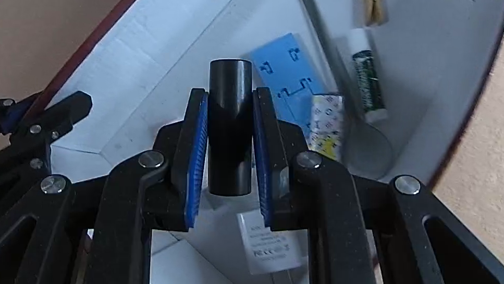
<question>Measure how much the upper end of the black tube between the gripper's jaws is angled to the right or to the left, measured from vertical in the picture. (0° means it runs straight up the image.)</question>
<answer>right by 2 degrees</answer>
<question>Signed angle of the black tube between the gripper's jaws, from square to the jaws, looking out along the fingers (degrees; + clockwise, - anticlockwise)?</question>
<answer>2</answer>
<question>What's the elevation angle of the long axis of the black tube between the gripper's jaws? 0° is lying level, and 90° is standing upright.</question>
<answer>13 degrees</answer>
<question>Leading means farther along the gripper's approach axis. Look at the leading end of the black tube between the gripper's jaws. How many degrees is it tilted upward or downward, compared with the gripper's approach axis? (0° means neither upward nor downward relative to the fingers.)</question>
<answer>up by 62 degrees</answer>
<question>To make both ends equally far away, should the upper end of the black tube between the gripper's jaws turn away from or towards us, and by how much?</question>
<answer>turn it away from us by 7 degrees</answer>
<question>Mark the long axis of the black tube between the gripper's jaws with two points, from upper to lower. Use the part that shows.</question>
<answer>(233, 58) and (229, 197)</answer>
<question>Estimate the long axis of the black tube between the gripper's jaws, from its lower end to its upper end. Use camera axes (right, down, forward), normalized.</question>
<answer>(0.03, -0.99, -0.16)</answer>
